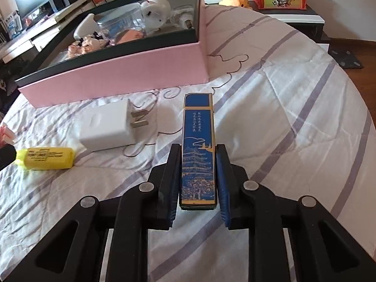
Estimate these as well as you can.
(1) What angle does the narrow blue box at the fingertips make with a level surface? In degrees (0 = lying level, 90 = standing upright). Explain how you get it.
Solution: Ends: upper (196, 93); lower (200, 209)
Axis, lower to upper (right, down, forward): (0.01, -0.84, 0.55)
Up: (-0.22, -0.52, -0.82)
Result: 1°
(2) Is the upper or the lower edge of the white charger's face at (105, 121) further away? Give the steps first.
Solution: Normal (right, down, forward): (-0.20, -0.51, -0.84)
Result: Upper
